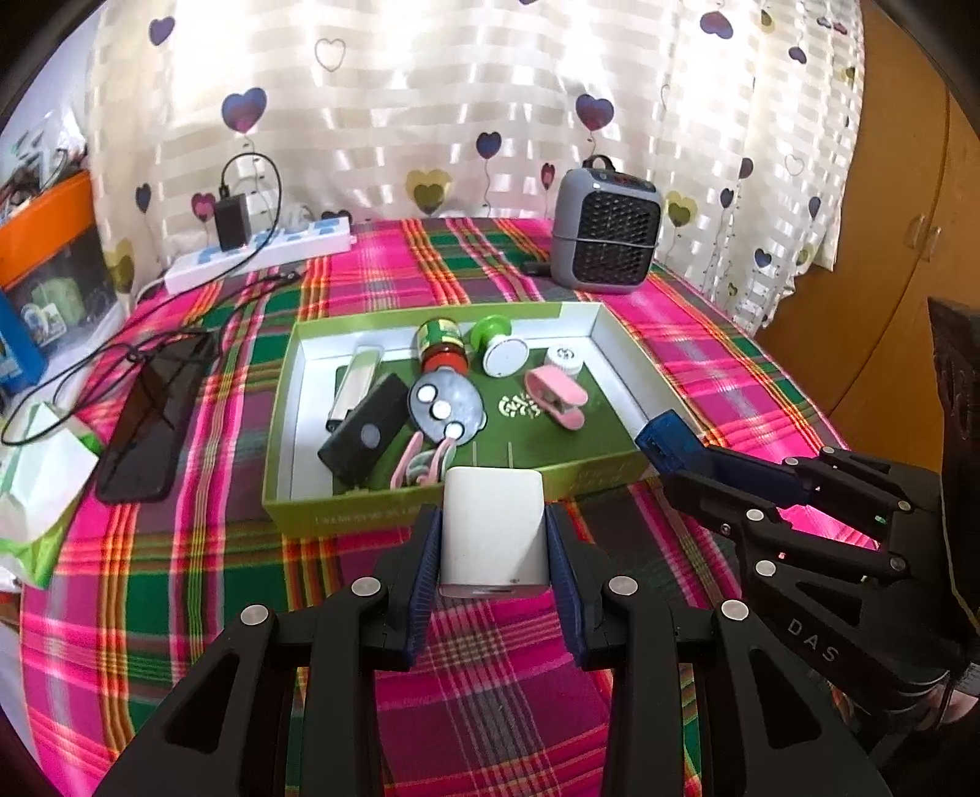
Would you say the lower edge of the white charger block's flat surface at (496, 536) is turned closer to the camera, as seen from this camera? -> yes
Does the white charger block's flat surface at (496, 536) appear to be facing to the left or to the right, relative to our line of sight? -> right
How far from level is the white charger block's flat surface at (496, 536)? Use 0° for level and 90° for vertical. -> 8 degrees
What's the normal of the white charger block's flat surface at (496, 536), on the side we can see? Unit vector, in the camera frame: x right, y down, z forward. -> (0.15, -0.61, -0.77)
